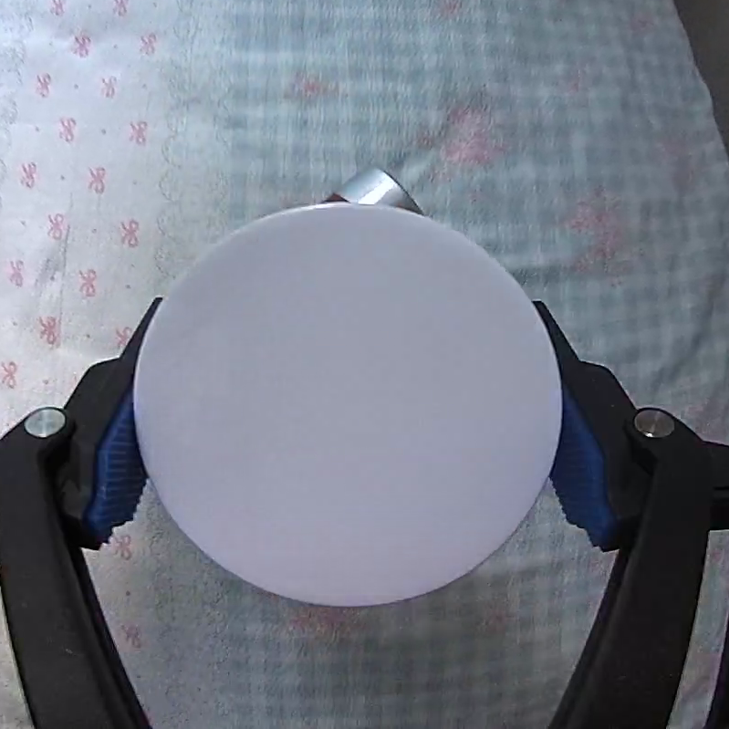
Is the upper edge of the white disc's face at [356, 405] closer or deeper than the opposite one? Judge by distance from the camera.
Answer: closer
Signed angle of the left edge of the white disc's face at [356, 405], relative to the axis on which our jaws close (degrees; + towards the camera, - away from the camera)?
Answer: 0
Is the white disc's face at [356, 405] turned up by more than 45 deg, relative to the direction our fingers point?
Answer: no
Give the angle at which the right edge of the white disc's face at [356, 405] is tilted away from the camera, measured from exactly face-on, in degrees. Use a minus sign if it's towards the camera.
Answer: 1
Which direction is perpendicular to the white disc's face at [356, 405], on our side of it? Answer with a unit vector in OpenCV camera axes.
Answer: (0.04, 0.07, -1.00)
